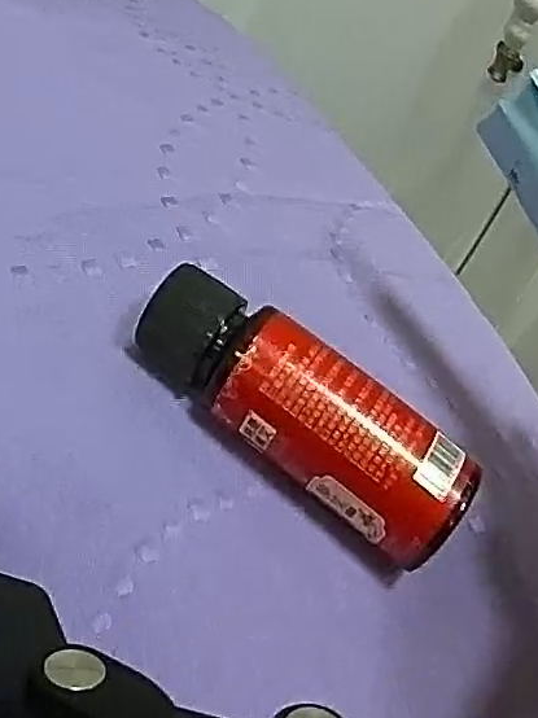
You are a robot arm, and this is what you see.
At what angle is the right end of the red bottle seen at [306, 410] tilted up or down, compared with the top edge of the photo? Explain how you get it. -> Ends: right [451, 532]; left [153, 294]
Result: Down by 39°.
